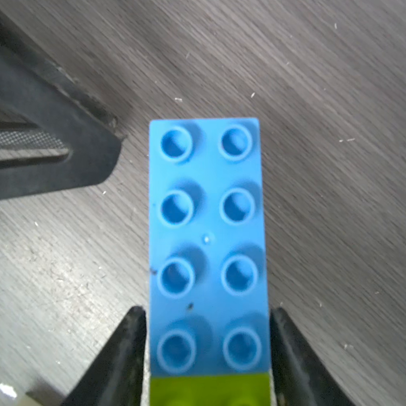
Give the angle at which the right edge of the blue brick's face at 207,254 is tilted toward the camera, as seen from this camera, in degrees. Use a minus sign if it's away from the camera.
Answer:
2
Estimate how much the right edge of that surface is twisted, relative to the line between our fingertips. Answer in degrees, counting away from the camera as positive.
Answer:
1
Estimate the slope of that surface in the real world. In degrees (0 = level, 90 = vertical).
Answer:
5°
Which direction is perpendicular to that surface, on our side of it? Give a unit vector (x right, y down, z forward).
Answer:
(-0.05, -0.05, -1.00)
